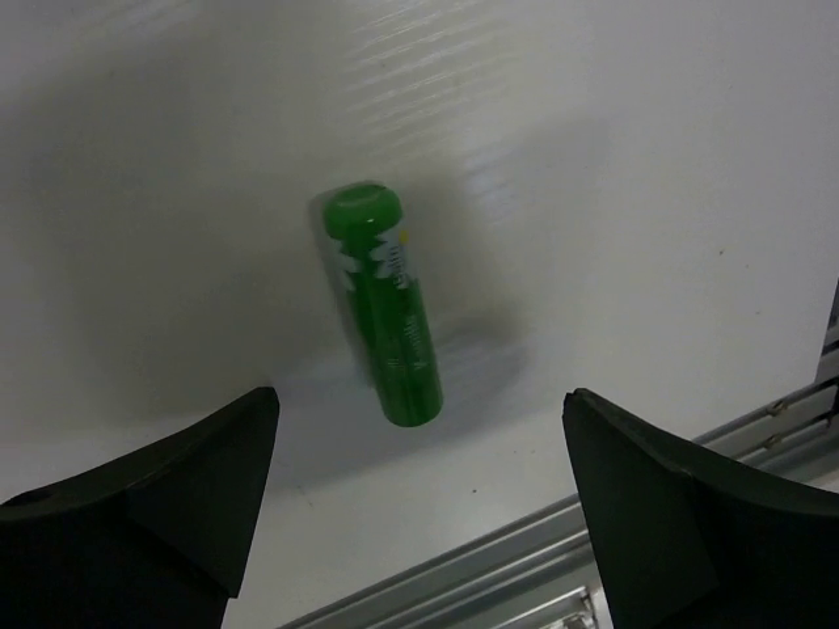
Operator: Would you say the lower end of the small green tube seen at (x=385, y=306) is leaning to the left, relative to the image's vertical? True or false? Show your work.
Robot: Ends: lower (x=418, y=425); upper (x=351, y=185)
Result: False.
